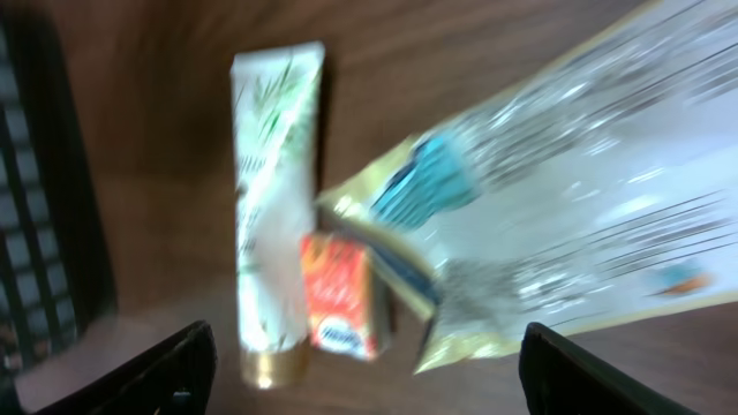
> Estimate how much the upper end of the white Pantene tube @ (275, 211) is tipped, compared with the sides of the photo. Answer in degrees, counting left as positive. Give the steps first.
Ends: upper (281, 38); lower (269, 387)
Result: -2
